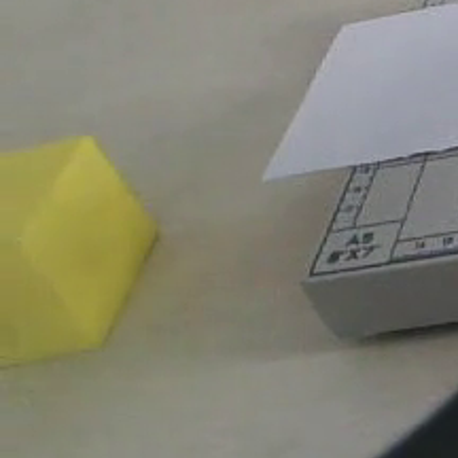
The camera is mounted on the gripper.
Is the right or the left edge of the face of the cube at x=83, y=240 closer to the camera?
left
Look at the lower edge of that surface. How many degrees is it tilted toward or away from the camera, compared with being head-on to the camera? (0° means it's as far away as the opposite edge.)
toward by 10°
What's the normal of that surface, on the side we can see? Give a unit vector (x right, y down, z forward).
(0.83, -0.12, -0.54)
